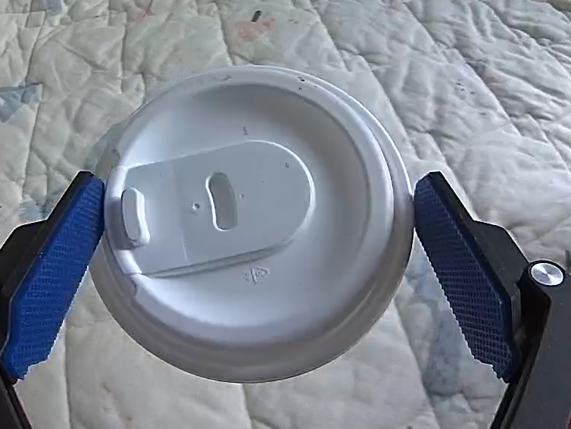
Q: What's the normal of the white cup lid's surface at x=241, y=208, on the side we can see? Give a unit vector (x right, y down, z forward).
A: x=0.00, y=-0.26, z=-0.97
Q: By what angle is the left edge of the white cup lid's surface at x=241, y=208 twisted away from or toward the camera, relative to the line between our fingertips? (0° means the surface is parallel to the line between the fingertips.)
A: 4° away.
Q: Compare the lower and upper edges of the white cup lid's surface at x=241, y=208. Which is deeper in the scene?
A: Upper.
